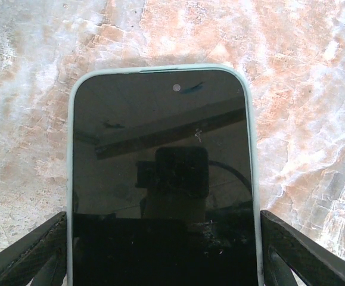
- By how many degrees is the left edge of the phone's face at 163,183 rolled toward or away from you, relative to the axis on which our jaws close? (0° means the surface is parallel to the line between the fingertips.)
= 0°
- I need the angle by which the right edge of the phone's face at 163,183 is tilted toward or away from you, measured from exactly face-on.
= 0°
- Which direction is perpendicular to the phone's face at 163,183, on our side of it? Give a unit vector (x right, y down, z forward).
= x=0.04, y=-0.13, z=-0.99
